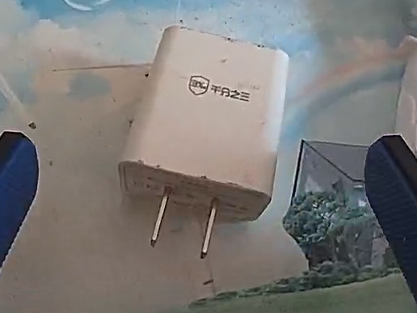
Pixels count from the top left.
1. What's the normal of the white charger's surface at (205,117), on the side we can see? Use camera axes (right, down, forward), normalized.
[0.12, -0.39, -0.91]
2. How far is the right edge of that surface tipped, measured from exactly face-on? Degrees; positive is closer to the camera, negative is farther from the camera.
-8
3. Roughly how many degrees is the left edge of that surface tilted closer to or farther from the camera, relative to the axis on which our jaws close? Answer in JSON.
{"direction": "closer", "degrees": 5}
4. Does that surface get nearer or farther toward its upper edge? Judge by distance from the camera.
Farther.
